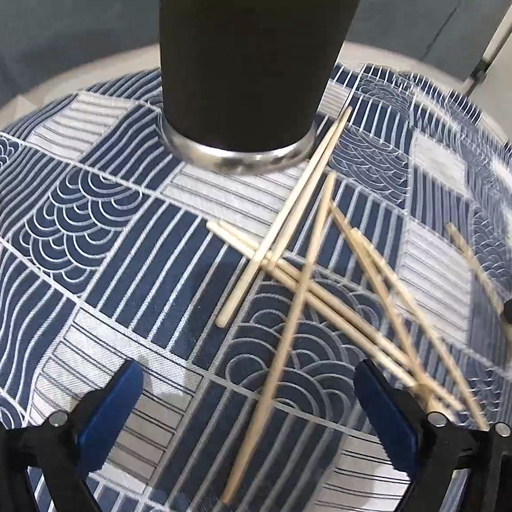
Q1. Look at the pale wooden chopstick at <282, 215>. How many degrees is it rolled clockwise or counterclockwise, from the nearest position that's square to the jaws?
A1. 33 deg clockwise

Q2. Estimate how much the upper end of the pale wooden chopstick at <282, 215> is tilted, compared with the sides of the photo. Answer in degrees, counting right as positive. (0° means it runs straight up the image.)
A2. 30

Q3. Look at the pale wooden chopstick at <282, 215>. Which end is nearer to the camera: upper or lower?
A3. lower

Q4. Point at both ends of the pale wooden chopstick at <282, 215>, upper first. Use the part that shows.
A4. <346, 106> and <218, 326>

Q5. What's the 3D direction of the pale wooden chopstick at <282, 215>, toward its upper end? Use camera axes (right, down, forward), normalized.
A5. x=0.45, y=-0.78, z=0.44

